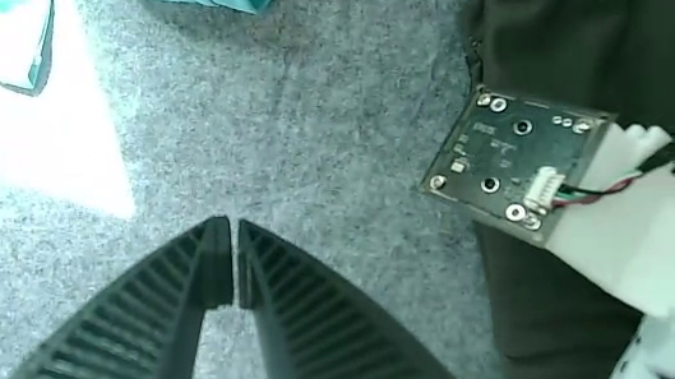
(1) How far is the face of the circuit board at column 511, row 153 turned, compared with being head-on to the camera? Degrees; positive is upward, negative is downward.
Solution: 24
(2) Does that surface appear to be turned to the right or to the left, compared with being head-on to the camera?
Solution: Left
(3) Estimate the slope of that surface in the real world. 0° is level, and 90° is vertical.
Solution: 40 deg
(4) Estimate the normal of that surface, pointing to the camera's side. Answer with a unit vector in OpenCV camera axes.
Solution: (-0.50, -0.35, -0.79)
